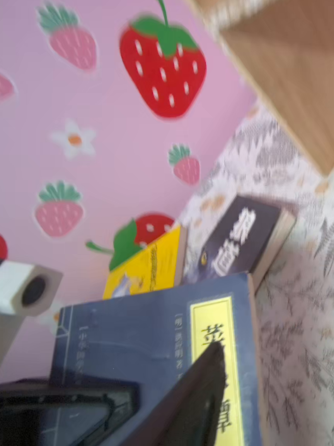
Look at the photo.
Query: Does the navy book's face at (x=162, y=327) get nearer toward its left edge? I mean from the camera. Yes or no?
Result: no
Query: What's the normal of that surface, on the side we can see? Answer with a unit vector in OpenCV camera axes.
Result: [-0.46, -0.36, -0.81]
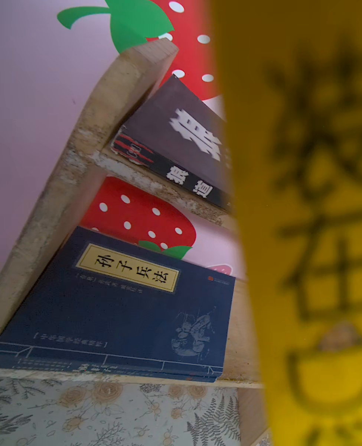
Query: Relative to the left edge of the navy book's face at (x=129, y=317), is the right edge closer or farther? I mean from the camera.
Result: farther
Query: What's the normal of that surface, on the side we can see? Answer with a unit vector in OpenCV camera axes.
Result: [0.40, -0.58, -0.71]
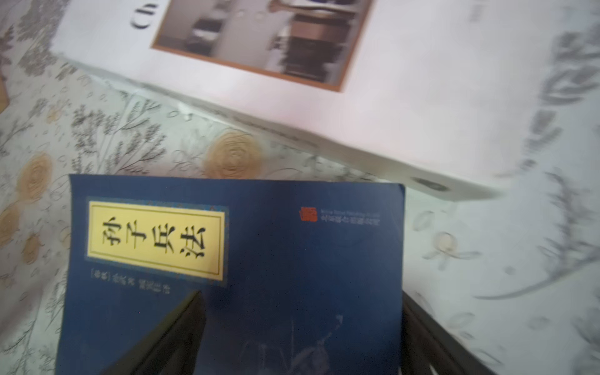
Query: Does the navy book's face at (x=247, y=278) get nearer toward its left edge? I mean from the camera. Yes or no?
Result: no
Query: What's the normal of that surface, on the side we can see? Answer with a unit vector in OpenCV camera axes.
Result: [-0.26, -0.04, -0.97]
